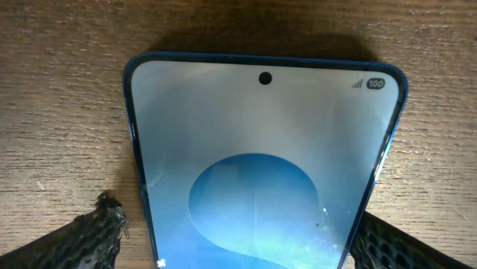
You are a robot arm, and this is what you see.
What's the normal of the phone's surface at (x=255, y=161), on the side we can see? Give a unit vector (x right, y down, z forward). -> [0.00, 0.45, -0.89]
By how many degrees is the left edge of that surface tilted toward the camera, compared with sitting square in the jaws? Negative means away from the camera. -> 0
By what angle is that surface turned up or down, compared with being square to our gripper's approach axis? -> 1° down.
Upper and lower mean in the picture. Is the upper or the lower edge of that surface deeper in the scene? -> The lower edge.
